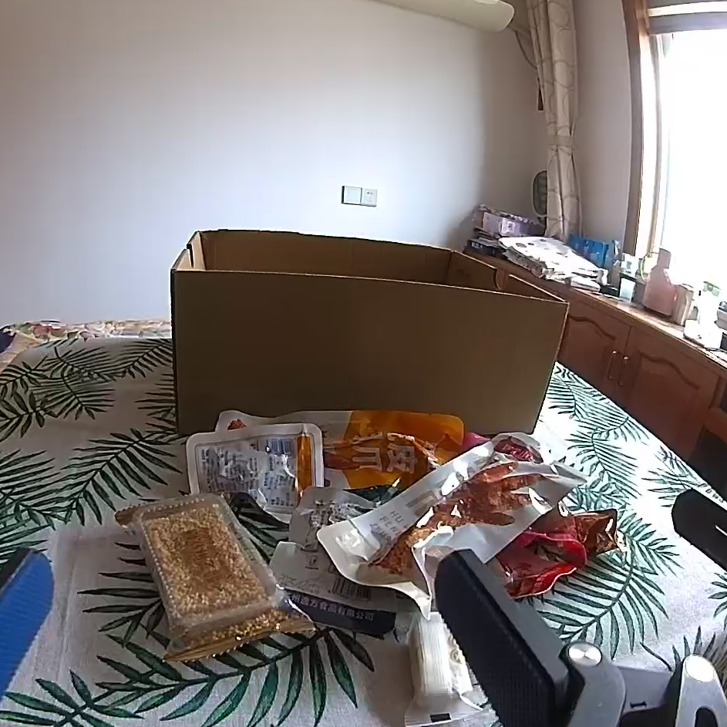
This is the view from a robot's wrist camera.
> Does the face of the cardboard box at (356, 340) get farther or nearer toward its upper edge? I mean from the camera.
Nearer
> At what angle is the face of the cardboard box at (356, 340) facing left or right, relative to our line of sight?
17° right
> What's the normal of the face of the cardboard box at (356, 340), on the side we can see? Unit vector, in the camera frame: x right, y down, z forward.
(0.28, 0.43, -0.86)
